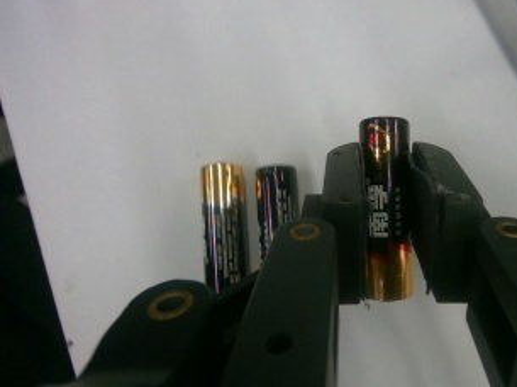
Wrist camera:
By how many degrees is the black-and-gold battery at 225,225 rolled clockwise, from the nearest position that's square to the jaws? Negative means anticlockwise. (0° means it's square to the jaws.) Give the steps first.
Ends: upper 223,163; lower 228,290
Axis, lower to upper (right, down, forward): (-0.05, -0.99, 0.10)
Fingers: (0.24, -0.33, 0.91)
Result: -5
